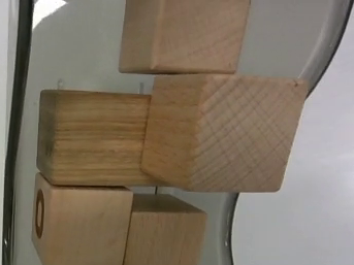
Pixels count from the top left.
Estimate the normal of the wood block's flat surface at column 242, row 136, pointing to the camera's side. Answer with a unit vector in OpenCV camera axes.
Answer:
(0.42, 0.02, -0.91)
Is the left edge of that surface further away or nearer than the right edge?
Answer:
Nearer
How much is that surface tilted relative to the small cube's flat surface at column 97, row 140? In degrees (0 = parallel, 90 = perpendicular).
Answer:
3°
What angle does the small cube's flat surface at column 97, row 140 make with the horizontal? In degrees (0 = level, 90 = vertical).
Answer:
39°
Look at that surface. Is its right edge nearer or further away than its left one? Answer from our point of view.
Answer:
Further away
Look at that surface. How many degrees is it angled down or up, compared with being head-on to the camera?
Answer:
2° down
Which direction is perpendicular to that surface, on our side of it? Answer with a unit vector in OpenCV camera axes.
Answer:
(0.37, 0.02, -0.93)
